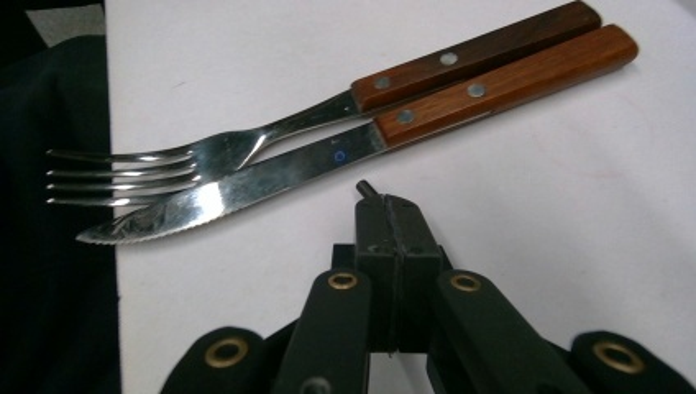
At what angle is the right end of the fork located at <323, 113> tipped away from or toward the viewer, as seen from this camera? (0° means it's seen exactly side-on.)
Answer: away from the viewer by 4 degrees
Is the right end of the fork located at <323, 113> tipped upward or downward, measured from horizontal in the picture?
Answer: upward
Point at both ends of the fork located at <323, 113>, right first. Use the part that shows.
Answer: <598, 11> and <55, 215>
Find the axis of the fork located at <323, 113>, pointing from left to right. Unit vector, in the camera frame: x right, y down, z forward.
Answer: [0.93, -0.36, 0.02]
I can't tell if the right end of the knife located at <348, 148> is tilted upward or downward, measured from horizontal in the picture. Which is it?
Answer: upward
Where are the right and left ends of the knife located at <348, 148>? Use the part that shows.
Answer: <635, 39> and <83, 249>
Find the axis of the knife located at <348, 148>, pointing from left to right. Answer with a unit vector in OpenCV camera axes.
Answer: [0.93, -0.36, 0.04]
